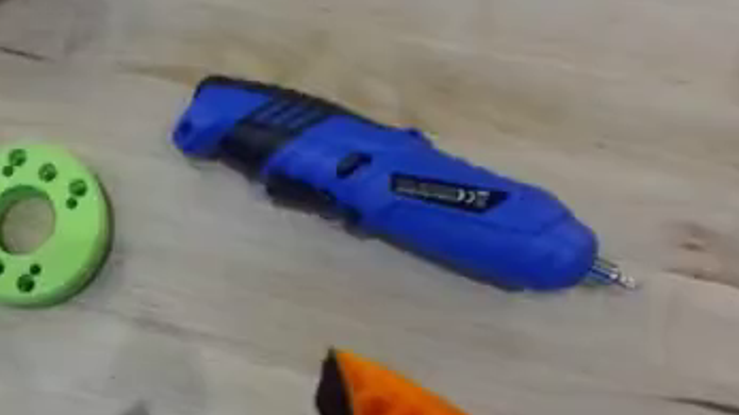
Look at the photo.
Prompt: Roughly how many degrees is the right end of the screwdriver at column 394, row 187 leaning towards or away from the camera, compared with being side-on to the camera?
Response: 1° towards the camera

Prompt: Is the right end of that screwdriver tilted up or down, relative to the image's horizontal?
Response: down

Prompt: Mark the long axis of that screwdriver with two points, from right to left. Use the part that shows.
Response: column 635, row 287 and column 185, row 101

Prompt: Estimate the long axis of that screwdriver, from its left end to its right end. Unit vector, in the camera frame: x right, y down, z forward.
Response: [0.91, 0.42, -0.03]

